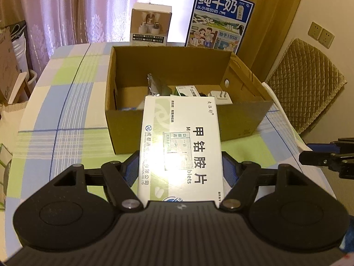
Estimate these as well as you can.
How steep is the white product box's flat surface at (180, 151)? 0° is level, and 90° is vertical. 15 degrees
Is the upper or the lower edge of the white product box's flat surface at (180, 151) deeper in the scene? upper
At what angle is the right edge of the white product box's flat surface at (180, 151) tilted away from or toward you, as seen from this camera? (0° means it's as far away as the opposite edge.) 2 degrees away
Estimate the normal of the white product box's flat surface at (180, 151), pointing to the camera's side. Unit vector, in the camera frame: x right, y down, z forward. [0.02, -0.41, -0.91]
